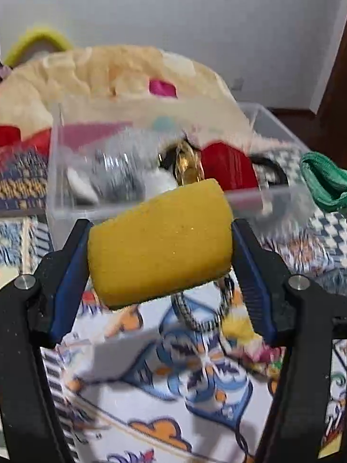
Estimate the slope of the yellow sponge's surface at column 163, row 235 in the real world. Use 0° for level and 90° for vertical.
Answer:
16°
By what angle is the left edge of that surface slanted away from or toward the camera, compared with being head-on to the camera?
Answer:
5° toward
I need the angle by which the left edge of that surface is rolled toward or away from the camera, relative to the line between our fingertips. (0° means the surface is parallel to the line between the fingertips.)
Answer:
4° toward
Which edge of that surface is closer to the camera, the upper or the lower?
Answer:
Lower
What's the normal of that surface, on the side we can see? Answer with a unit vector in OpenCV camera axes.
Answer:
[0.11, -0.42, -0.90]
